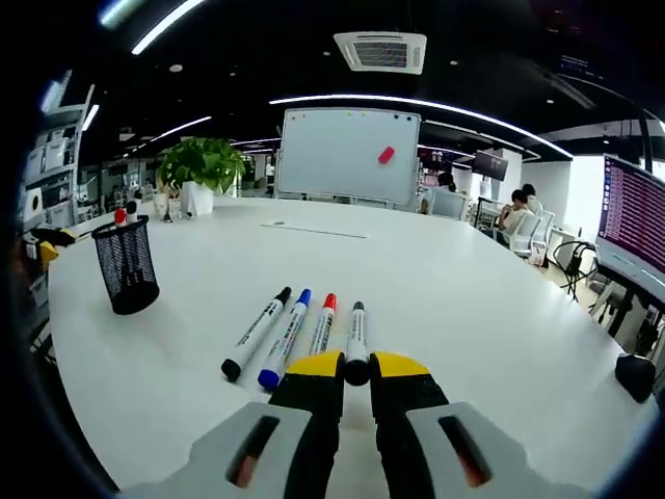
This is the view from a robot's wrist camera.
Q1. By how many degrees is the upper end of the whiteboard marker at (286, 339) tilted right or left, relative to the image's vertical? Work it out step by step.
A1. Ends: upper (309, 290); lower (264, 388)
Result: right by 25°

